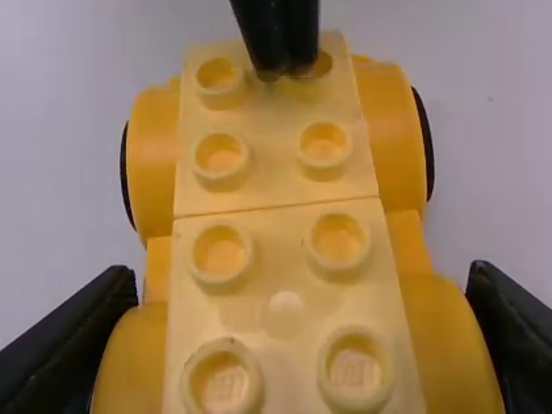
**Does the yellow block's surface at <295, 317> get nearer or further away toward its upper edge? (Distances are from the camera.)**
further away

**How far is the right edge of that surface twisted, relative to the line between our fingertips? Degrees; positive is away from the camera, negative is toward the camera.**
-3

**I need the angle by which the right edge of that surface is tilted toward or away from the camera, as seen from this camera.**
4 degrees toward the camera

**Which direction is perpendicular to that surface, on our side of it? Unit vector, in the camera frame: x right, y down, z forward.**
(-0.10, -0.46, -0.88)

